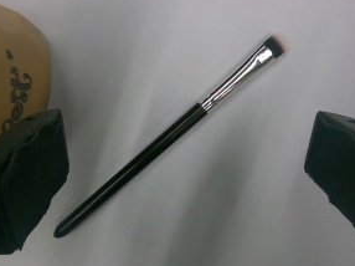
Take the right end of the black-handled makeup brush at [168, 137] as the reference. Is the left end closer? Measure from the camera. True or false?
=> False
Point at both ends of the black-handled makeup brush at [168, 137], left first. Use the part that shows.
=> [54, 235] and [280, 41]
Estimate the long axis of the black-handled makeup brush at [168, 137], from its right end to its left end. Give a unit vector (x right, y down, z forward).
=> (-0.76, 0.65, 0.08)
